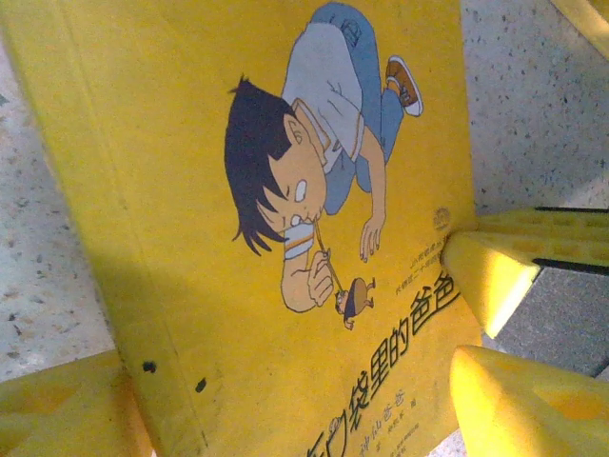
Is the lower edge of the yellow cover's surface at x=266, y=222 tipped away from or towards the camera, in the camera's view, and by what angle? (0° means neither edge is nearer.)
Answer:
4° away from the camera.
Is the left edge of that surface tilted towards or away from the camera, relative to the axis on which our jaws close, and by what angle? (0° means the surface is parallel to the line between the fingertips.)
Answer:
45° towards the camera.
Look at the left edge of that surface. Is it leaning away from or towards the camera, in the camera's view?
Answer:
Towards the camera.
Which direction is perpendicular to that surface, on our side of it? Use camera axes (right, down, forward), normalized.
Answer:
(0.69, 0.07, -0.72)
